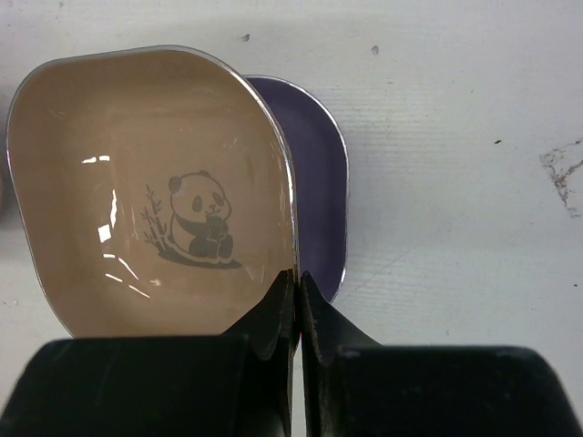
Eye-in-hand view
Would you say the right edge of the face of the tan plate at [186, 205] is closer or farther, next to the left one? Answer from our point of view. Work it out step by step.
Normal (right, down, forward): [-0.20, 0.22, -0.95]
Result: closer
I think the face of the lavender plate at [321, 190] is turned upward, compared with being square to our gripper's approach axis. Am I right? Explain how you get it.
Normal (right, down, forward): [-0.04, 0.33, -0.94]
Fingers: [0.01, -0.76, 0.65]
Result: yep
